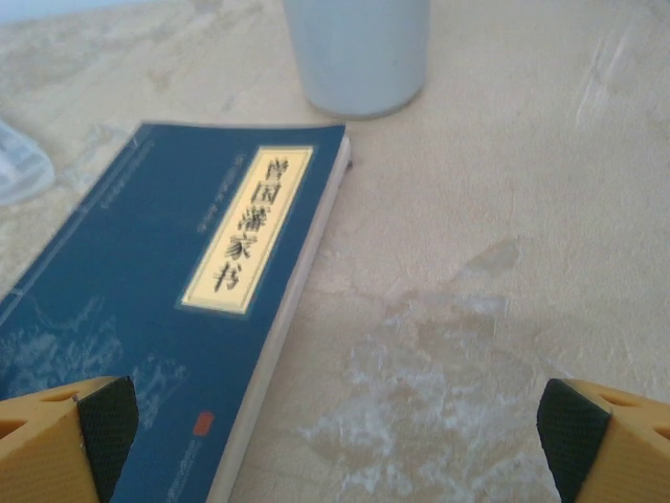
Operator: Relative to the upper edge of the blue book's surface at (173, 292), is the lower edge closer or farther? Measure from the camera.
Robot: Closer.
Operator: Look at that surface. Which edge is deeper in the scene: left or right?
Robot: The left edge.
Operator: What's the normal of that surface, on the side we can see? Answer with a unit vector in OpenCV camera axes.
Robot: (-0.17, -0.58, -0.79)
